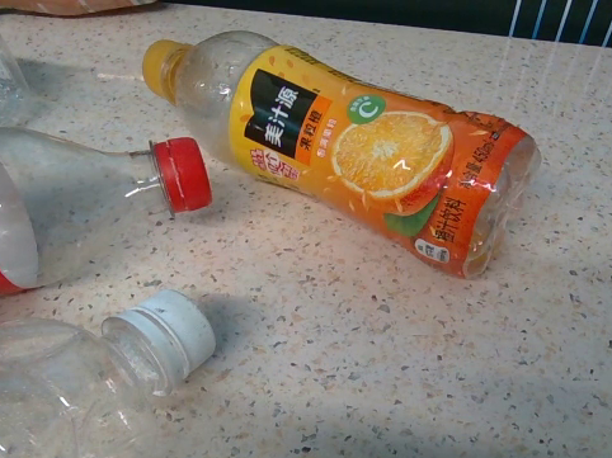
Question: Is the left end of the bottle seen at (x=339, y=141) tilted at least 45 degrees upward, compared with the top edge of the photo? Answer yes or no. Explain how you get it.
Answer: Ends: left (x=145, y=53); right (x=511, y=221)
Result: no

